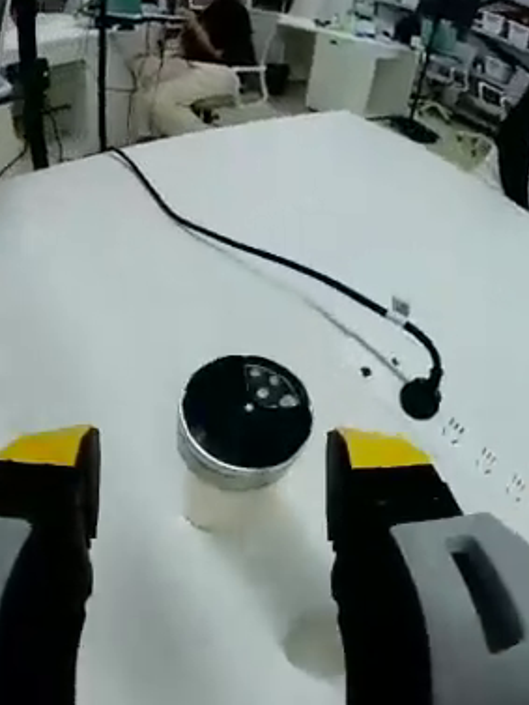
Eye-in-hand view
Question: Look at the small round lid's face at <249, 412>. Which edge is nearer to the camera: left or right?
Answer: The left edge

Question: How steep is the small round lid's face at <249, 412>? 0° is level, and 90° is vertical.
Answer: 1°

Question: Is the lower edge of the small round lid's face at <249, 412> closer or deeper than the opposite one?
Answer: Closer

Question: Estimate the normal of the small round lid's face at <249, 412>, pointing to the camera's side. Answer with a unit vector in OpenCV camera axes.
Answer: [0.17, -0.58, -0.80]

